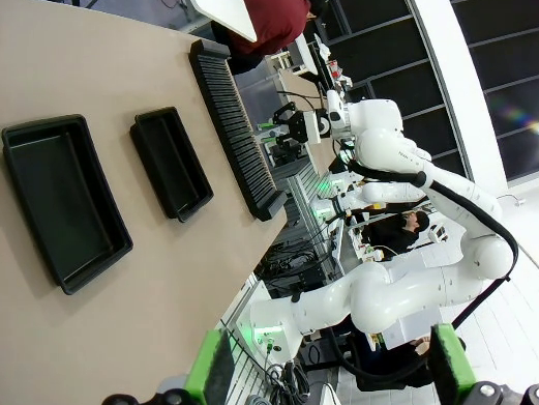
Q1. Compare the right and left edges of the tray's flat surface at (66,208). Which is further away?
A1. the right edge

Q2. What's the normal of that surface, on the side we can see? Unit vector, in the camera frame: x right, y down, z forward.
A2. [0.89, -0.30, -0.34]

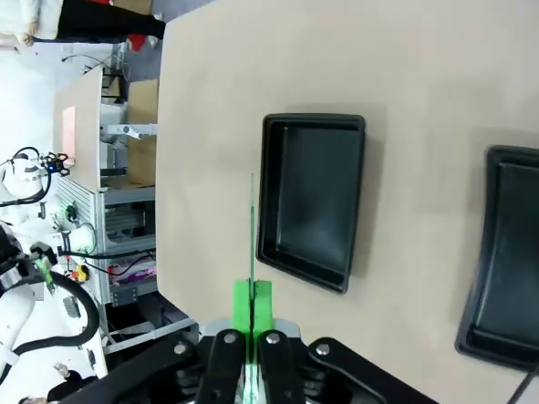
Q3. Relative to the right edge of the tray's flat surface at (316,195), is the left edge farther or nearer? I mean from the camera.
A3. farther

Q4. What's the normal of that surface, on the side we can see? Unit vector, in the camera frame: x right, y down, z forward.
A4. [-0.67, 0.10, -0.74]

